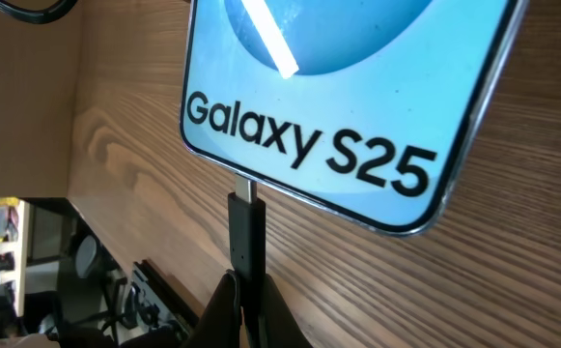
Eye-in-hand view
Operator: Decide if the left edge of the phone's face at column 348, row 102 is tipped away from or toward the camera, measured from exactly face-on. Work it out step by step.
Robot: Normal (right, down, forward): x=-0.53, y=0.10, z=-0.84
Result: away
